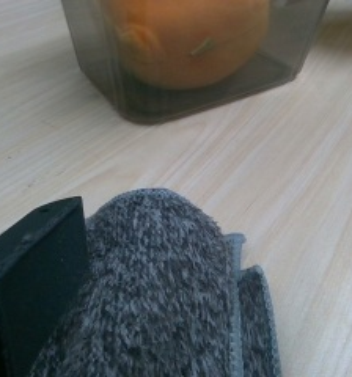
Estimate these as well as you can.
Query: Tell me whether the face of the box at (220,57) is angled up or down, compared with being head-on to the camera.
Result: Down
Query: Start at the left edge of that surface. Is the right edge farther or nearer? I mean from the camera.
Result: Farther
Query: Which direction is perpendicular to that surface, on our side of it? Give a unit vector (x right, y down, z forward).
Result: x=0.51, y=0.66, z=-0.55
